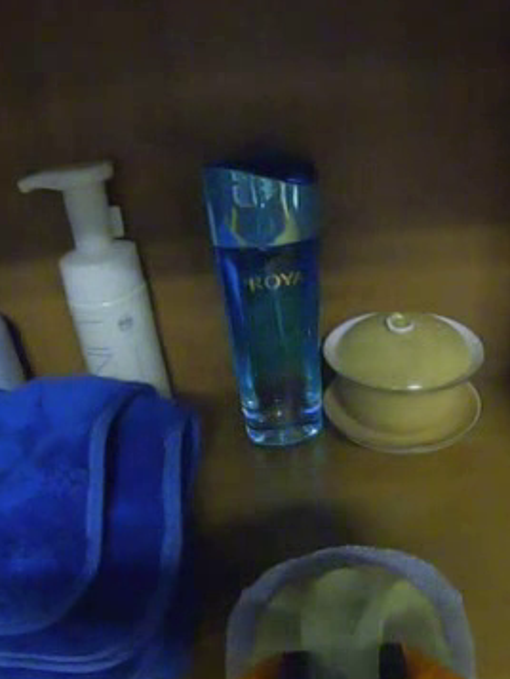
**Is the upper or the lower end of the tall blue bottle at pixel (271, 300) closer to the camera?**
upper

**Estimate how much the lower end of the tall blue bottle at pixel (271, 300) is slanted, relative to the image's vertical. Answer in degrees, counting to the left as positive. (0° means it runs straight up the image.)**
-4

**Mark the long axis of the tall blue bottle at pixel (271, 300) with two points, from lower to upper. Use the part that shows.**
(283, 445) and (262, 156)

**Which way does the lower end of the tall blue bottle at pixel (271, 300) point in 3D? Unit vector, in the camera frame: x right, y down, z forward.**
x=0.08, y=0.85, z=0.53

